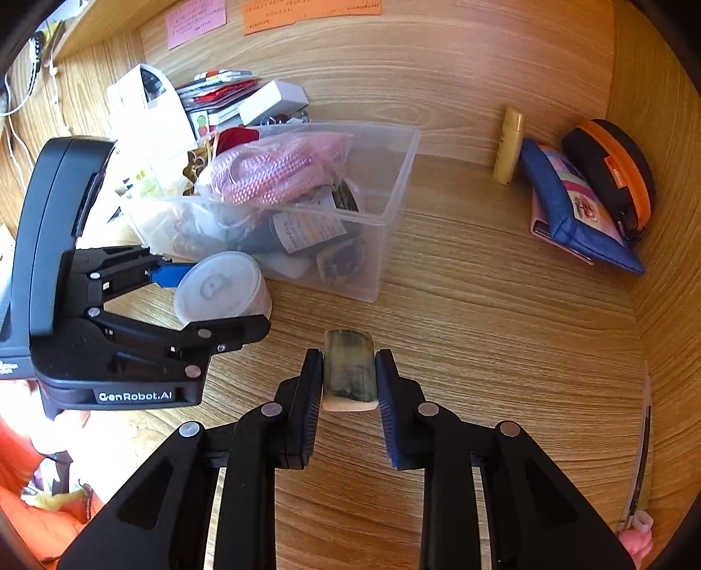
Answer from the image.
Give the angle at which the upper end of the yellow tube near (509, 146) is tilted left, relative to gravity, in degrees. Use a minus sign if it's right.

1

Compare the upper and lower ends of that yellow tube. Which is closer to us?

the upper end

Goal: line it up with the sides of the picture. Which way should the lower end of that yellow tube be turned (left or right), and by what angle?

turn it 11° right

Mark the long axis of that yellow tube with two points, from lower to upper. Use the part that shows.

(500, 184) and (515, 108)

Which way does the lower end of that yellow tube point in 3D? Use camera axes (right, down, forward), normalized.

(0.07, 0.65, 0.75)

